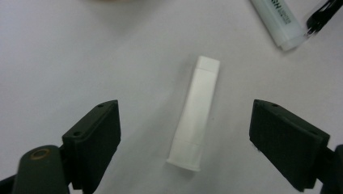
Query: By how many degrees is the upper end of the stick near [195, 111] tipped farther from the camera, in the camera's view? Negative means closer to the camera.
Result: 0
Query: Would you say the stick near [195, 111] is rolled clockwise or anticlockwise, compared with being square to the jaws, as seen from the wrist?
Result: Clockwise
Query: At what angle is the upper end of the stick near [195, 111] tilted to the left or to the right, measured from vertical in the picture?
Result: Right by 14°
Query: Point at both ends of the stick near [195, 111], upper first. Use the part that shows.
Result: [209, 57] and [181, 167]
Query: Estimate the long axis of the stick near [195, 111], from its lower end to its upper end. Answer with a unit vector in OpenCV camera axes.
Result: x=0.25, y=-0.97, z=0.05
